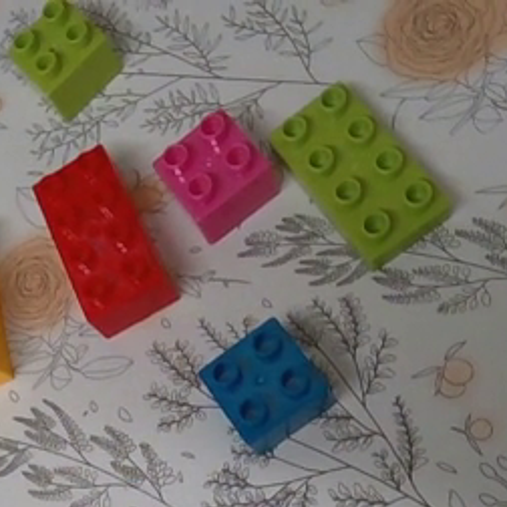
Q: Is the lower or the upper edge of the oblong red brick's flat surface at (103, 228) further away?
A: Upper.
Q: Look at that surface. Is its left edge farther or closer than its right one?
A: Farther.
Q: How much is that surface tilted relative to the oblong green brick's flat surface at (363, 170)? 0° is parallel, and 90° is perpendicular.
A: 2°.
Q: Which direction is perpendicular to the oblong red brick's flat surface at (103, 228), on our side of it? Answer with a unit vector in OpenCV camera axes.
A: x=-0.21, y=-0.41, z=-0.89
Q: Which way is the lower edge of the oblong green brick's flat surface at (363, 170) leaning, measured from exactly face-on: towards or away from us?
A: Towards.
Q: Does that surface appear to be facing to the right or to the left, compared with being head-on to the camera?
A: Left.
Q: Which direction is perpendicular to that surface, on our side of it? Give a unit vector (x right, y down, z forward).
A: x=-0.24, y=-0.42, z=-0.87
